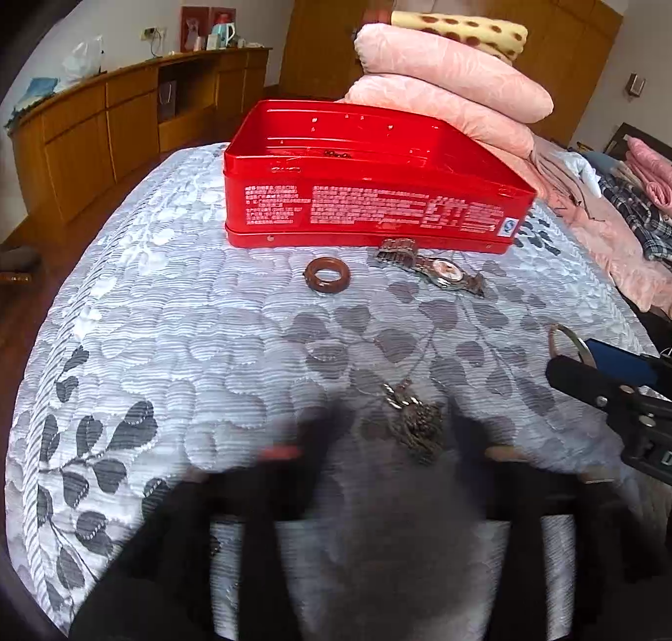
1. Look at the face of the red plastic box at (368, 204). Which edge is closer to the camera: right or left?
left
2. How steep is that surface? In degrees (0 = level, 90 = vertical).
89°
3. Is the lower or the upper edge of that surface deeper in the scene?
lower
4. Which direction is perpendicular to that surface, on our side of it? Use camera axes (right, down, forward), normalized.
x=0.15, y=0.76, z=-0.64
